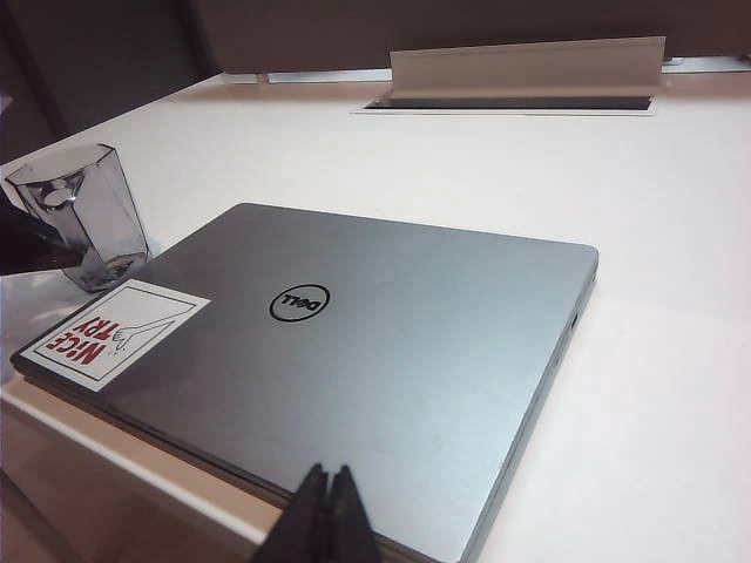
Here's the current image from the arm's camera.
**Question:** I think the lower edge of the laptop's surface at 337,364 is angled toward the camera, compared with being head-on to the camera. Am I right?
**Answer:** yes

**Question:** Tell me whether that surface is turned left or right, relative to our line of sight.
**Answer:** left

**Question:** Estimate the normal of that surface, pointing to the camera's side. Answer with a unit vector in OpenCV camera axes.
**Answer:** (-0.16, -0.82, -0.55)

